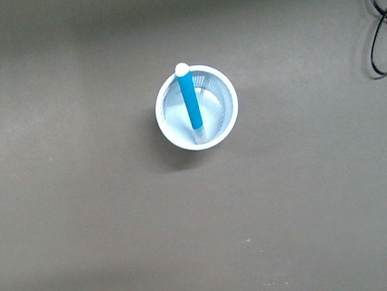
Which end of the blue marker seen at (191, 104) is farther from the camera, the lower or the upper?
the lower end
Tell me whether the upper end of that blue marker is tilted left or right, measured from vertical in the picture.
left
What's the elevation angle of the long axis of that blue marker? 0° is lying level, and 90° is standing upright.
56 deg
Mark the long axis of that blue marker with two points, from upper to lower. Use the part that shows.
(180, 63) and (202, 143)
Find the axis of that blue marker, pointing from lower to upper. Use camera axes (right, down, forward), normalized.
(-0.17, -0.54, -0.82)
